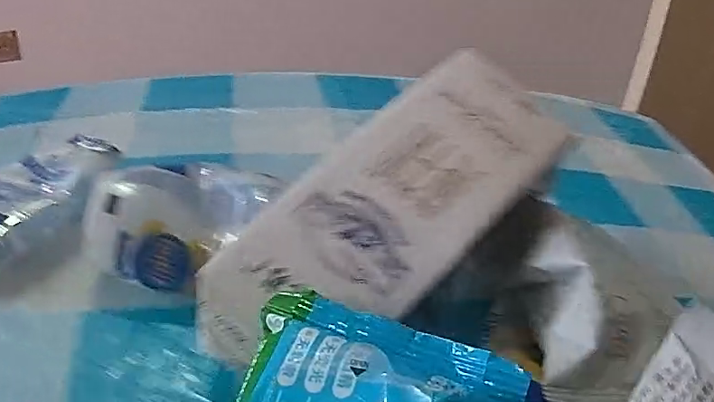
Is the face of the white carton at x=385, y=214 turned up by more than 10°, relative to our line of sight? Yep
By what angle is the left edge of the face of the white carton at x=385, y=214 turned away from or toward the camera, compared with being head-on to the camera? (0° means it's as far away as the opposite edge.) 3° toward the camera
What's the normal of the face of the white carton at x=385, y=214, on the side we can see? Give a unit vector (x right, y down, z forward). (0.00, -0.57, -0.82)
